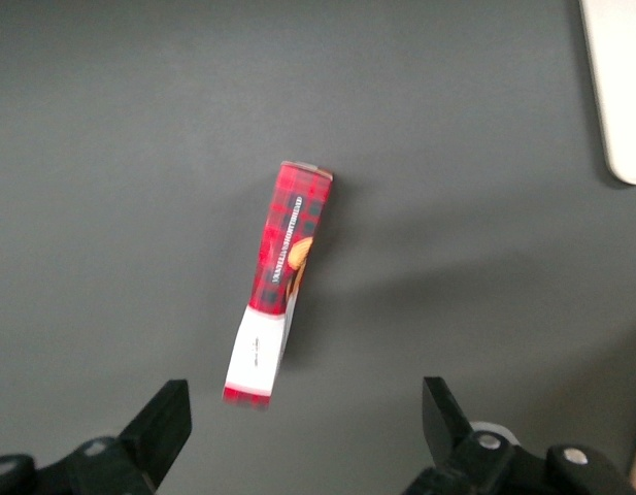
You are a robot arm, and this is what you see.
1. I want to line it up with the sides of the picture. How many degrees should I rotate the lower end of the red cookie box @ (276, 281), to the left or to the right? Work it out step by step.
Ends: lower (243, 405); upper (308, 164)
Result: Turn it 15° right
